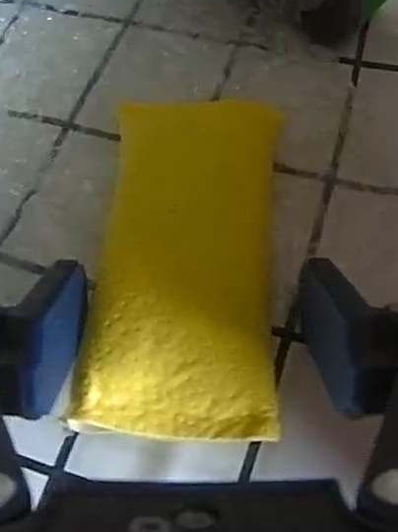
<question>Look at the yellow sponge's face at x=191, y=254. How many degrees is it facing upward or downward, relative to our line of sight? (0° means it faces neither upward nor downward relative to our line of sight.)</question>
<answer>up by 33°</answer>
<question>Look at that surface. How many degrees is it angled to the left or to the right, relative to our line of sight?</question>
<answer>0°</answer>
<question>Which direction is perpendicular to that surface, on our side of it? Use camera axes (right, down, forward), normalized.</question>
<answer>(0.00, -0.54, -0.84)</answer>
